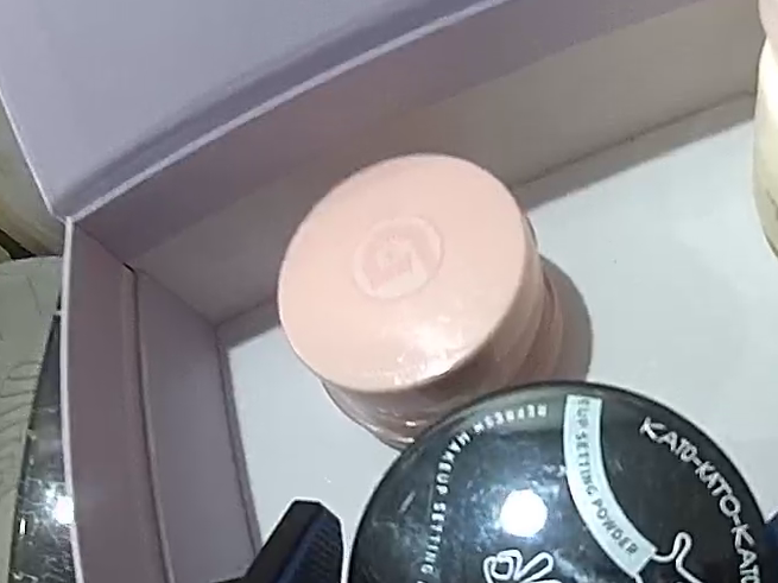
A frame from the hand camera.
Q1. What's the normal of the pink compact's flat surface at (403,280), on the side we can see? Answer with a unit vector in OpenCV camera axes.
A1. x=-0.34, y=-0.43, z=-0.84

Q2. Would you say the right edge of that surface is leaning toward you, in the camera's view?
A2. Yes.

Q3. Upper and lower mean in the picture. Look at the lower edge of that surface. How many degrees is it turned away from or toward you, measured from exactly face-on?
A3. Toward by 28°.

